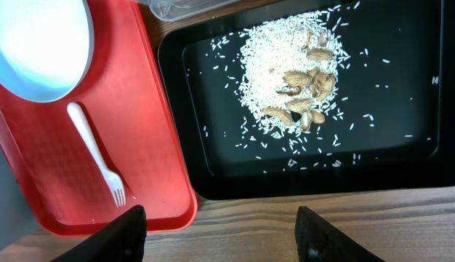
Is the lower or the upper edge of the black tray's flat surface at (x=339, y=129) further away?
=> lower
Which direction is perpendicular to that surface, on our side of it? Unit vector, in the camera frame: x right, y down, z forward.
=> (-0.19, 0.28, -0.94)
